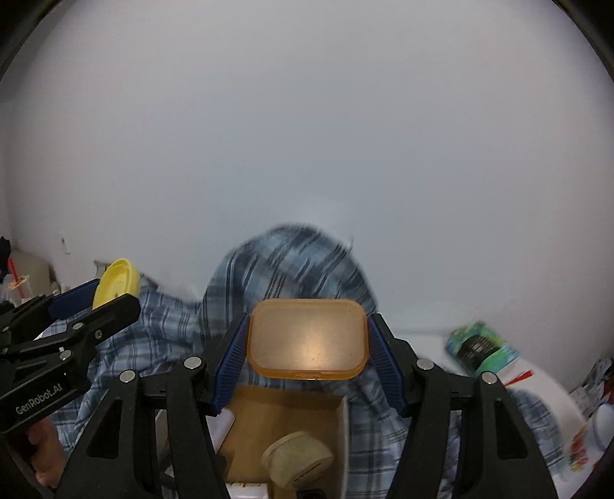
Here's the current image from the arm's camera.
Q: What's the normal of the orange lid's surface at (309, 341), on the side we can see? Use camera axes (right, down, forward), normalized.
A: x=-0.08, y=-0.53, z=-0.84
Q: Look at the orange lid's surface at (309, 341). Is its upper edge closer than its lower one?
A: No.
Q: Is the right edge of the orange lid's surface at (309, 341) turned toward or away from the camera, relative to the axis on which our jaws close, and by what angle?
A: 5° toward.
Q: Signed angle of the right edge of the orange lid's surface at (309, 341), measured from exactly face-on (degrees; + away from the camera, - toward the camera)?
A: -4
